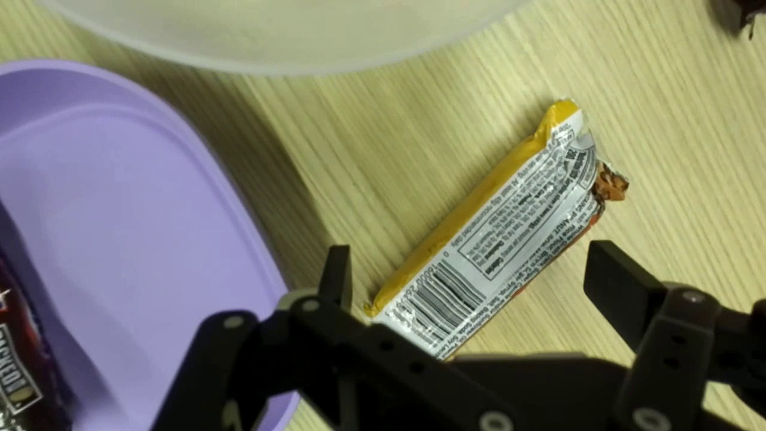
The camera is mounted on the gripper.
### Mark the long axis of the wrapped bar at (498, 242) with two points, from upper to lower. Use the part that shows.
(608, 127) and (397, 347)

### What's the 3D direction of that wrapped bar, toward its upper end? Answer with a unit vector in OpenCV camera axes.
x=0.67, y=-0.73, z=-0.14

